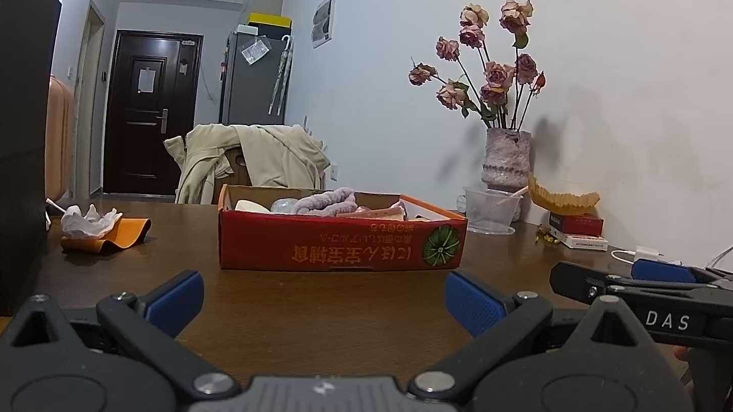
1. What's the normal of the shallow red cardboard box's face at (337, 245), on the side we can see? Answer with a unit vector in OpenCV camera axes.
x=0.33, y=0.23, z=-0.92
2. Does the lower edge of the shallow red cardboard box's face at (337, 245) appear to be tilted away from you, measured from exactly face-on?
Yep
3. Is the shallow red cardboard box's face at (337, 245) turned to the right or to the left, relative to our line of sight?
To the right
